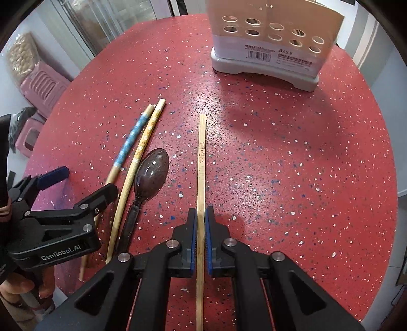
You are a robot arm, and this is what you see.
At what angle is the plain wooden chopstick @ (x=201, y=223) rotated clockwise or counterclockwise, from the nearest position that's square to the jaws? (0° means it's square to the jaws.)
Clockwise by 1 deg

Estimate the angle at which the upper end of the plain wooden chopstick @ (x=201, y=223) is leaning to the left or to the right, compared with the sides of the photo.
To the right by 1 deg

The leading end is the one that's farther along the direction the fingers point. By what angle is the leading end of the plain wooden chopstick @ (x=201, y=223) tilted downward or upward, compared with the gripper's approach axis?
Upward by 58 deg

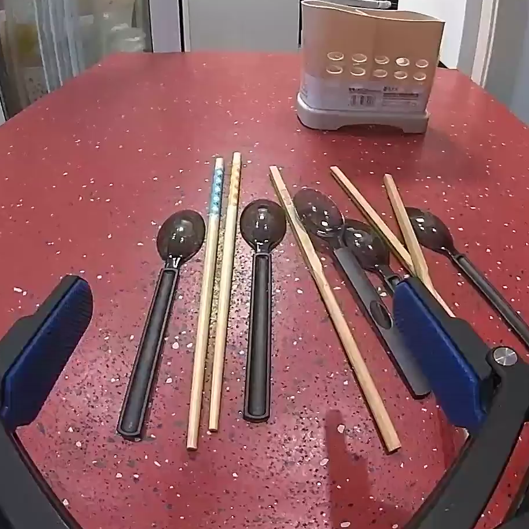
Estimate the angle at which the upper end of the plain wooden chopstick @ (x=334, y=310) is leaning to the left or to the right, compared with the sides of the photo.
To the left by 24 deg

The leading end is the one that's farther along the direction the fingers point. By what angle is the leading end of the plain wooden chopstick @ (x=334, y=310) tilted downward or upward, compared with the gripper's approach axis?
Upward by 16 deg

